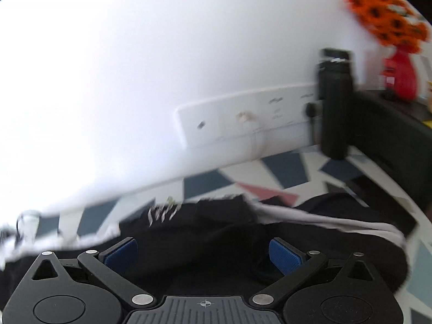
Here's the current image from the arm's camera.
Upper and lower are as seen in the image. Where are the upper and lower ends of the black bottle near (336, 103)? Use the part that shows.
(334, 48) and (331, 158)
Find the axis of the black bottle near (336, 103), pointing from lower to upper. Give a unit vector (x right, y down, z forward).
[-0.15, -0.87, -0.47]
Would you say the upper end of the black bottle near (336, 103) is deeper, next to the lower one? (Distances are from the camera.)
No
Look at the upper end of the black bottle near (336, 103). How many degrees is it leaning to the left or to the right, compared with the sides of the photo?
1° right
